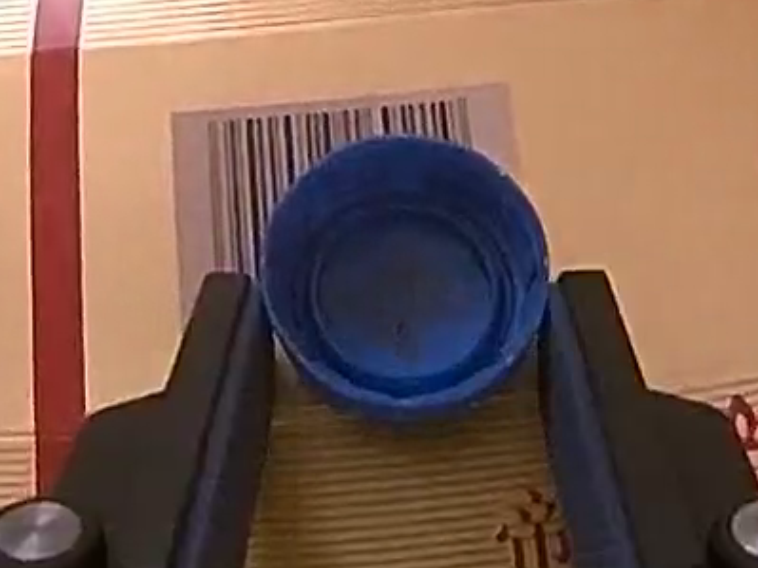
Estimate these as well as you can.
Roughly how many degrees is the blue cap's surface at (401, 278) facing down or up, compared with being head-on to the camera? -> 5° down
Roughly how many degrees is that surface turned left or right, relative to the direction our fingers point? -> 2° left
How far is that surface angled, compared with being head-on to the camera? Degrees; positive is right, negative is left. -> -1
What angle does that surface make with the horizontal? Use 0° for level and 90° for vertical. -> 26°
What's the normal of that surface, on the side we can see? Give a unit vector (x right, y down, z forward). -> [-0.04, 0.09, -1.00]
